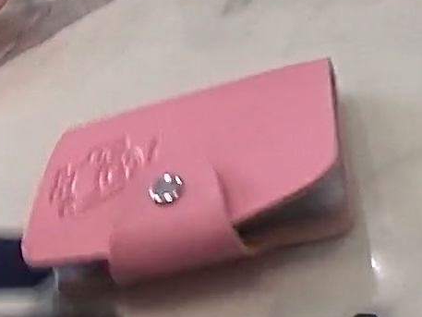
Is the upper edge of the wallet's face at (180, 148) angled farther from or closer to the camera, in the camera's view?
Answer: farther from the camera
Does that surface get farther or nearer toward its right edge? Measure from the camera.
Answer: nearer
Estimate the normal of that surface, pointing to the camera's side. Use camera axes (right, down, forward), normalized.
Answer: [-0.32, -0.74, -0.59]
